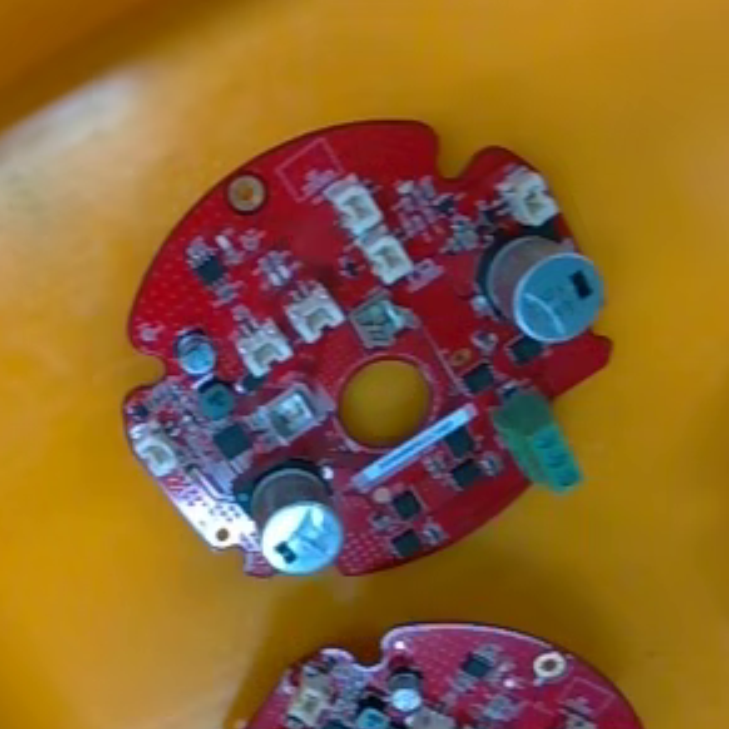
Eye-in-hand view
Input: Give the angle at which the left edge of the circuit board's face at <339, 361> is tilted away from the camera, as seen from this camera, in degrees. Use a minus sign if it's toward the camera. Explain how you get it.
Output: Normal (right, down, forward): x=0.26, y=0.34, z=-0.90
Result: -14
